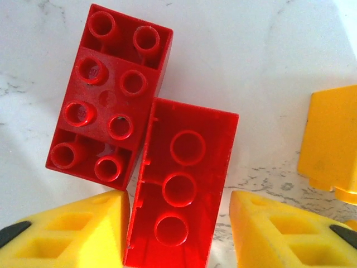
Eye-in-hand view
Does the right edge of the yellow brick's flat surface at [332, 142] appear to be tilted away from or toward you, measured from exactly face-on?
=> toward me
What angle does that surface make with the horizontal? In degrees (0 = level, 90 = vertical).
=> 90 degrees
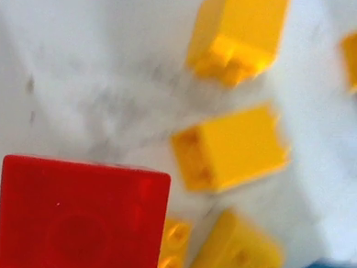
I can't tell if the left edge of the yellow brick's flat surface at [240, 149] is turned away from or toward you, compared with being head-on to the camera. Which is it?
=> toward me
